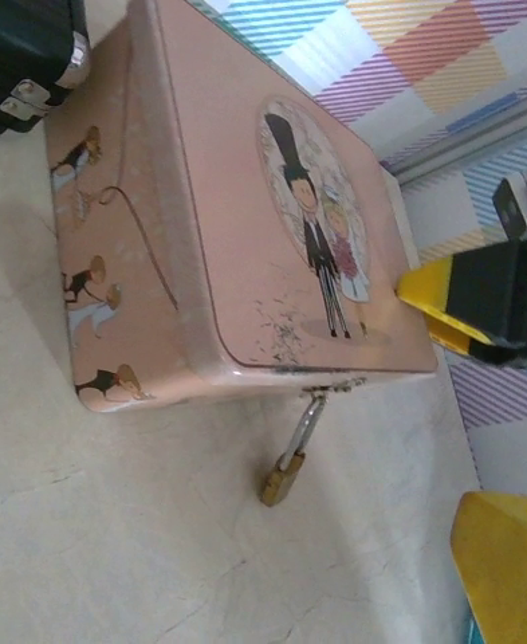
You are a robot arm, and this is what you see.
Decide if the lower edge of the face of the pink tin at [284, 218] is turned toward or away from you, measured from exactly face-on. Toward me.
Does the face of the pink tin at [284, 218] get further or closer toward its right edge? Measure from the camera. Further.
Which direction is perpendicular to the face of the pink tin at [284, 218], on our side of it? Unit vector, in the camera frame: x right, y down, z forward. [0.81, -0.28, -0.51]
